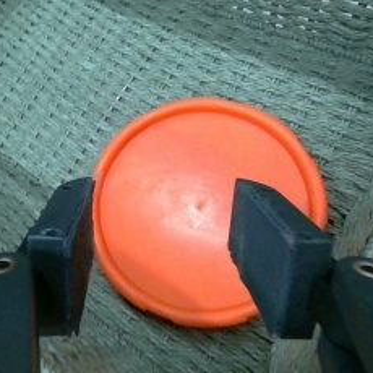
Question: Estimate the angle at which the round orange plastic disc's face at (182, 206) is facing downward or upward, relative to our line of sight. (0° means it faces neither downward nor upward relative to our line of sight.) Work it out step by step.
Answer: Normal (right, down, forward): [-0.06, -0.24, -0.97]
Result: up by 11 deg

